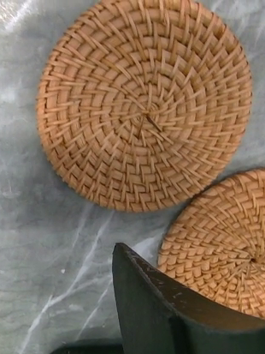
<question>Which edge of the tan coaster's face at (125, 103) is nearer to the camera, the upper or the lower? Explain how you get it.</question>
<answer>Normal (right, down, forward): x=0.21, y=0.35, z=-0.91
Result: Upper.</answer>
